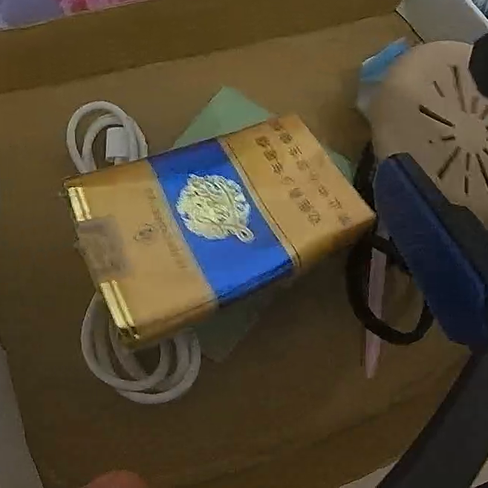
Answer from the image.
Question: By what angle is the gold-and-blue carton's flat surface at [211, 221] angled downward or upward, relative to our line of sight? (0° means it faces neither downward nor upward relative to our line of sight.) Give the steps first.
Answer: Normal (right, down, forward): [0.20, -0.37, -0.91]
Result: 24 degrees up.

